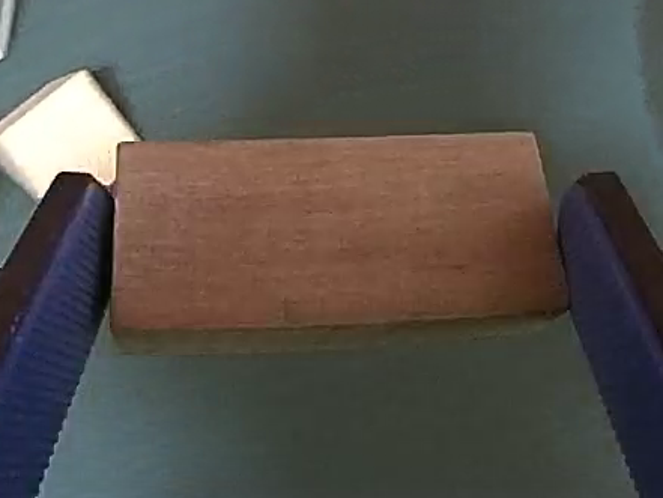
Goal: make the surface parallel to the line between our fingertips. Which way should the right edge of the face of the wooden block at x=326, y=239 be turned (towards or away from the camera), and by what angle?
turn it 3 deg towards the camera
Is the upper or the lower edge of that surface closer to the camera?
lower
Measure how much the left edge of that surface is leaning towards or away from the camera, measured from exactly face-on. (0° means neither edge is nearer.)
3 deg towards
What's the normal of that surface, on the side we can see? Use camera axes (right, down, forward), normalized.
[0.06, -0.30, -0.95]
